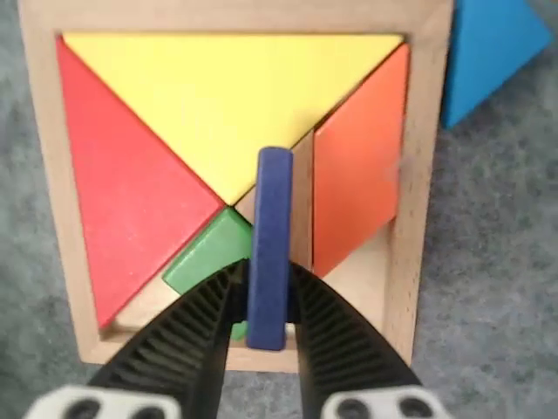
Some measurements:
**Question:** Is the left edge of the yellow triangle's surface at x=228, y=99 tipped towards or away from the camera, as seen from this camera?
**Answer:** Away

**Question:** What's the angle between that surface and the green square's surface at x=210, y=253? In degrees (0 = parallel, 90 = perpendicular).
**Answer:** 4°

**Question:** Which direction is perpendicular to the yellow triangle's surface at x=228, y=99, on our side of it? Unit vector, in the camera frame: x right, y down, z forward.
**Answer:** [-0.11, 0.27, -0.96]

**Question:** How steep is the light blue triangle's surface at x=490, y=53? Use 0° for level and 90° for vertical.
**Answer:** 1°

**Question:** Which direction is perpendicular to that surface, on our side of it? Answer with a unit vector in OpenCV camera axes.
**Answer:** [-0.11, 0.29, -0.95]

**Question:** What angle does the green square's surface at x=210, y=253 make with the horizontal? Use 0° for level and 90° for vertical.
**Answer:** 2°

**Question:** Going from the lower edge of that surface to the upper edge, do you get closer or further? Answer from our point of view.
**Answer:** Closer

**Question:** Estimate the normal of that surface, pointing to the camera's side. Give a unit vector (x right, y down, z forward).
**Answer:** [-0.07, 0.32, -0.95]

